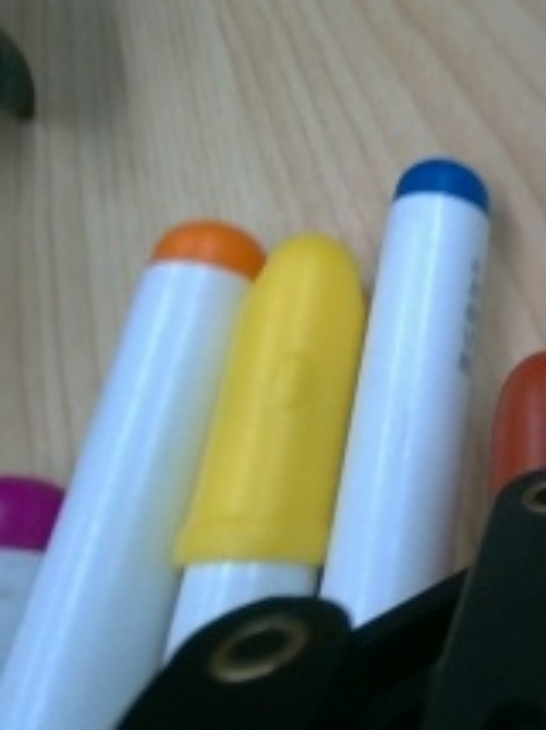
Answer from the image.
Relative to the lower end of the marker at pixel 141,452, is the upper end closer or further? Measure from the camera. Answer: further
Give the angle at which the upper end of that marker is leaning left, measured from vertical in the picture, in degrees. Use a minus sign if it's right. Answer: -16
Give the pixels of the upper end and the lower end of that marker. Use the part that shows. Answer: 205,220 and 60,729
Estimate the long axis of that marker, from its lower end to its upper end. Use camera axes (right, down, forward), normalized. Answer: x=0.16, y=-0.94, z=0.31
